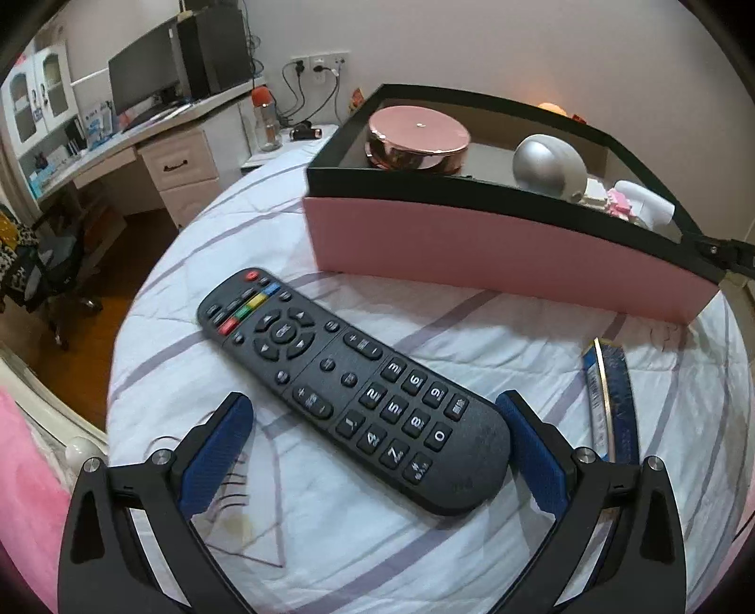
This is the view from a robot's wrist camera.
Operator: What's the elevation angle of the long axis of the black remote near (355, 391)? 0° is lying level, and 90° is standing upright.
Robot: 1°
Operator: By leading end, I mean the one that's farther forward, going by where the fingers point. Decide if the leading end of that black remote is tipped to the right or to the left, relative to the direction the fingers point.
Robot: left
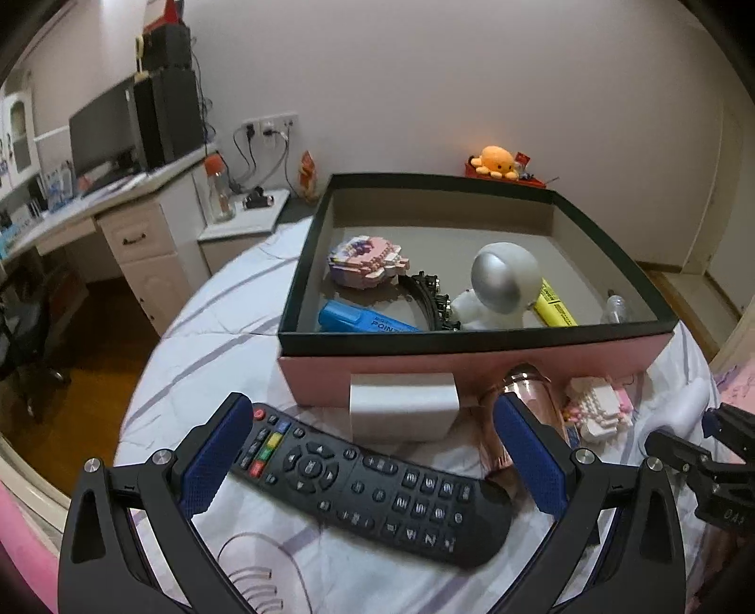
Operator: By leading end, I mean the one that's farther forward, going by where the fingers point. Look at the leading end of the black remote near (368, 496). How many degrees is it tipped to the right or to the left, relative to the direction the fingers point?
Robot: 69° left
